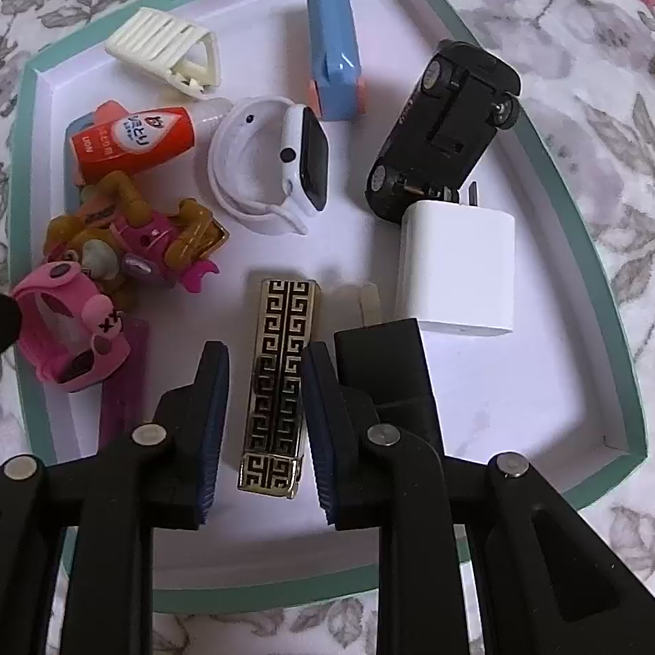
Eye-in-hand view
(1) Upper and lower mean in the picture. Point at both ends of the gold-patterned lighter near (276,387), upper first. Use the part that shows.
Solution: (287,278) and (264,495)
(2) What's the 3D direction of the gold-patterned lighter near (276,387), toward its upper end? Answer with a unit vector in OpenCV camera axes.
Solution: [0.07, -0.99, 0.10]
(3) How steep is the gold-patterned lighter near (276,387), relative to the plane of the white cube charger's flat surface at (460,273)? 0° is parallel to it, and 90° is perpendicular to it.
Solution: 0°
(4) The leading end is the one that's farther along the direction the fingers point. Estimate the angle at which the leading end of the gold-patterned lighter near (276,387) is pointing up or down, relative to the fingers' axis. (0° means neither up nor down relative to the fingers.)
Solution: Up by 59°
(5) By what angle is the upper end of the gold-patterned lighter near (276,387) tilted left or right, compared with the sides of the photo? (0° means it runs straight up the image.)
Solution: Right by 6°
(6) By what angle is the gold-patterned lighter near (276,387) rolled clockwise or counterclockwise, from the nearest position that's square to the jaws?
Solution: Clockwise by 7°
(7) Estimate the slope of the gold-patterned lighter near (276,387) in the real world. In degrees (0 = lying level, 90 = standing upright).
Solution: 0°
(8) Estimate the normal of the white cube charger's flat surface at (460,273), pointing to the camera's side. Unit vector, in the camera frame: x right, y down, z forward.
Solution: [0.04, -0.09, -0.99]
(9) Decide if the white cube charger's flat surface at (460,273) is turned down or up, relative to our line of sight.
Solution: Up
